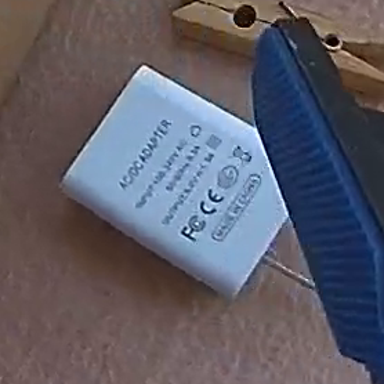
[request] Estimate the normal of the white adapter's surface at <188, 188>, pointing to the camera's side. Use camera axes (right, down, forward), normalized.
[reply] [-0.03, -0.09, -1.00]
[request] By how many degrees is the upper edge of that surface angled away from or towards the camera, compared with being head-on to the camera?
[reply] Away from the camera by 5 degrees
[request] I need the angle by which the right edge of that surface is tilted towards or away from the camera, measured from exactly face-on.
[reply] Towards the camera by 2 degrees
